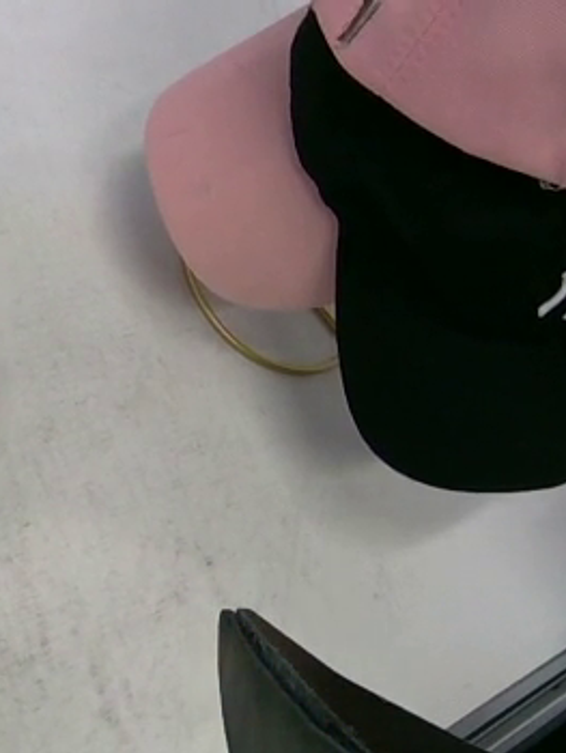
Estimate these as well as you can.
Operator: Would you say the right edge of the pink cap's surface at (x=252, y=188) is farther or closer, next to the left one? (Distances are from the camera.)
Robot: Closer
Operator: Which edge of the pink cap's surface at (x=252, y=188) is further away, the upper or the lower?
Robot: The lower edge
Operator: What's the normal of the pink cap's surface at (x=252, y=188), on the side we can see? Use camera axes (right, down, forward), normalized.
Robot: [-0.23, 0.34, -0.91]
